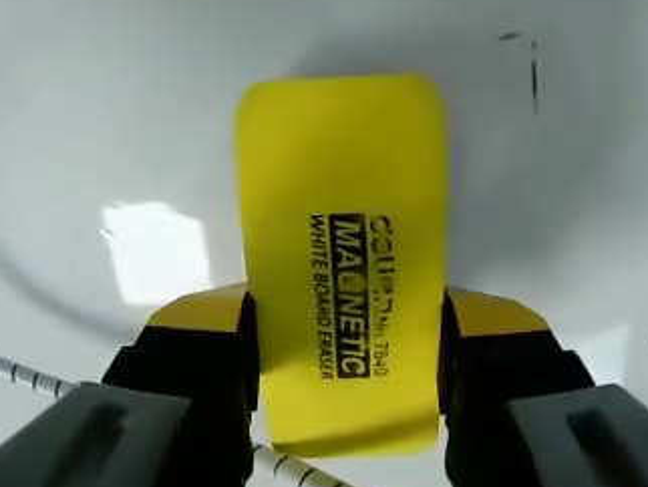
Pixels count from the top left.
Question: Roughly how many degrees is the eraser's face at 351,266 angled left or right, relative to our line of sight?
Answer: 0°.

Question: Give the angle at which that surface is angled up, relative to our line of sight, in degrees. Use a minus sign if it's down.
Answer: -18

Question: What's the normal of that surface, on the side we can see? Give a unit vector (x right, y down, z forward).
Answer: (-0.07, 0.25, -0.96)

